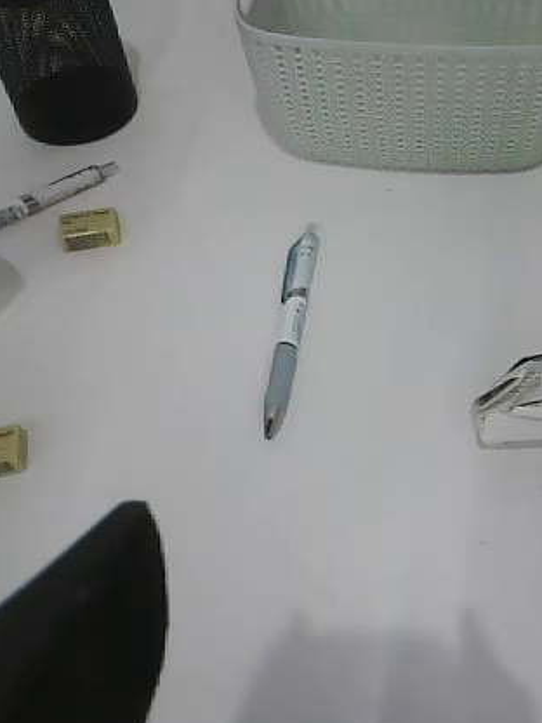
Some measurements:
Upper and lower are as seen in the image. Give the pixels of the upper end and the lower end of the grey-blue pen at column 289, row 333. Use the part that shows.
column 307, row 225 and column 271, row 439

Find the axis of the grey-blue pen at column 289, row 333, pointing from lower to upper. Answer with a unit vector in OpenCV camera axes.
x=0.14, y=-0.77, z=0.62

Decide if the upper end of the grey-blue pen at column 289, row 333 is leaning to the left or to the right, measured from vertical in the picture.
right

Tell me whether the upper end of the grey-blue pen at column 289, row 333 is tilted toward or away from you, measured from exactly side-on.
away

